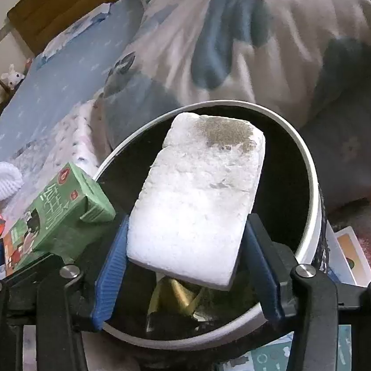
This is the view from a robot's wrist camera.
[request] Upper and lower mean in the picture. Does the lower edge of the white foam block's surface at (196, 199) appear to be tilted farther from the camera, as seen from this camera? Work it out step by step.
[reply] Normal (right, down, forward): x=-0.18, y=-0.46, z=-0.87
Result: no
